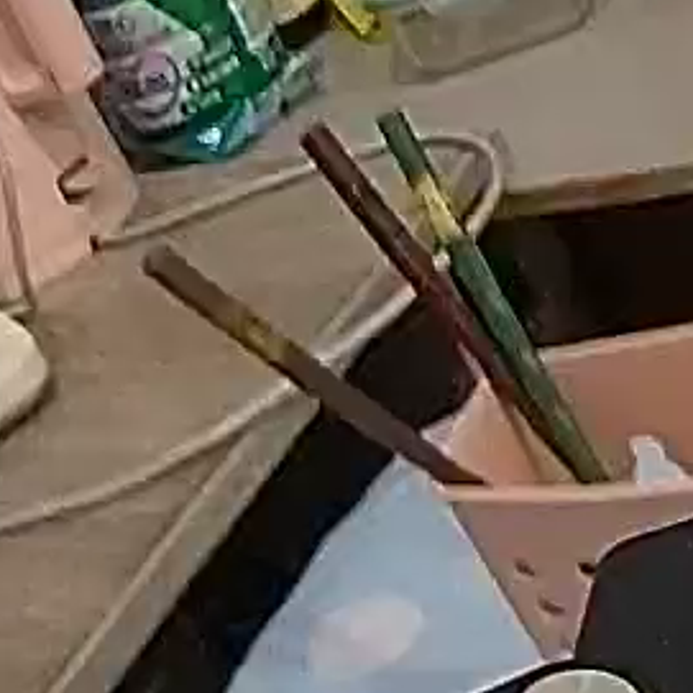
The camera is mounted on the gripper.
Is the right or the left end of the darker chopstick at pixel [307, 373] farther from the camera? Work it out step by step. Ends: right [474, 490]; left [144, 251]
Axis, left to right (right, down, forward): [0.76, 0.55, 0.35]
Result: the right end
